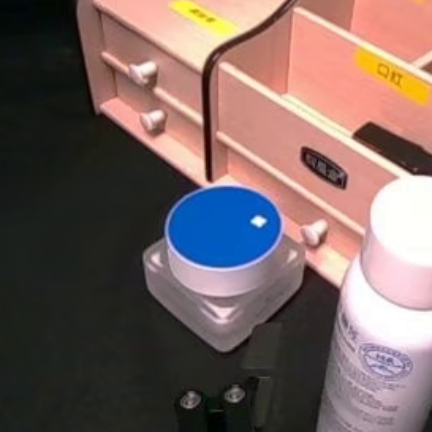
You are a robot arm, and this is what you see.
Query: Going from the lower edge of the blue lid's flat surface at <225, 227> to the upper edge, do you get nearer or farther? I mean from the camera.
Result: farther
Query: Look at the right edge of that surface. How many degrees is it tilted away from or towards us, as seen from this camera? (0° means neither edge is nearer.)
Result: towards us by 3 degrees
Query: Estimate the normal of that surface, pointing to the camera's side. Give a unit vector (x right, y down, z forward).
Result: [-0.05, -0.69, -0.72]
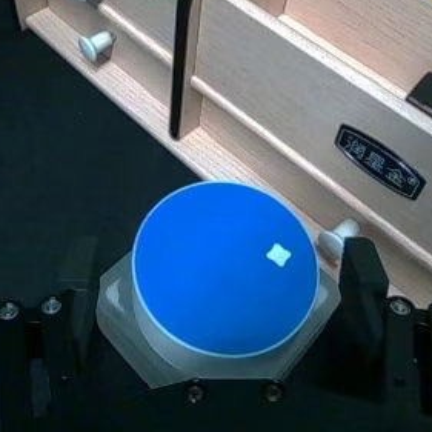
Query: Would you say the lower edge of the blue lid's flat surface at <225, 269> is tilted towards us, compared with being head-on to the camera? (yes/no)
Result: yes
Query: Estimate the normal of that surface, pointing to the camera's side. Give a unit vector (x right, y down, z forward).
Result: [0.06, -0.51, -0.86]
